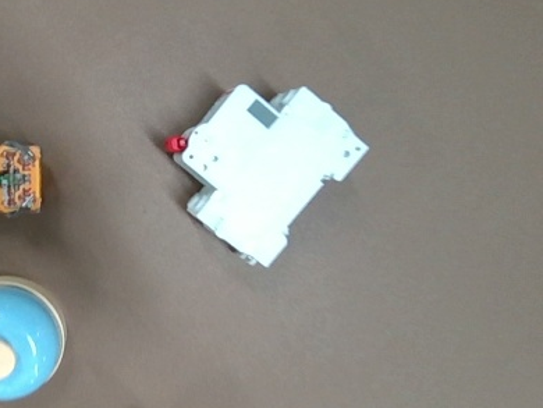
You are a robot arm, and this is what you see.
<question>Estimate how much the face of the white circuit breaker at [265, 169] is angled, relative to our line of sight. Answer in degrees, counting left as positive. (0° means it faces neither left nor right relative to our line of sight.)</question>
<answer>-16</answer>
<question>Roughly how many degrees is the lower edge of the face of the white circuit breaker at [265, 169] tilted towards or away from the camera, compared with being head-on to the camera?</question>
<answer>away by 1°</answer>
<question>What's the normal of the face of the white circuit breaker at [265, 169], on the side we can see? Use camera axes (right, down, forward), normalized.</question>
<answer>[0.29, 0.08, -0.95]</answer>
